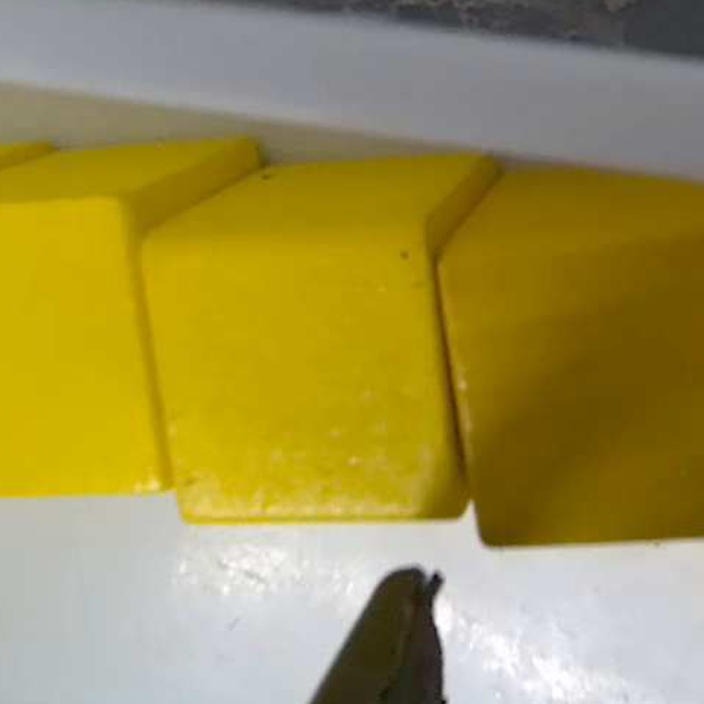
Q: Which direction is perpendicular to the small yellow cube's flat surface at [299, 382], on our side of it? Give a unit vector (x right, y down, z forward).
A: x=-0.35, y=0.35, z=-0.87
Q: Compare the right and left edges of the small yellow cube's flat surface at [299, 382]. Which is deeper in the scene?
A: the left edge
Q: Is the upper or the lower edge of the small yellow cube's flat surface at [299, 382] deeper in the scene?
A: the lower edge
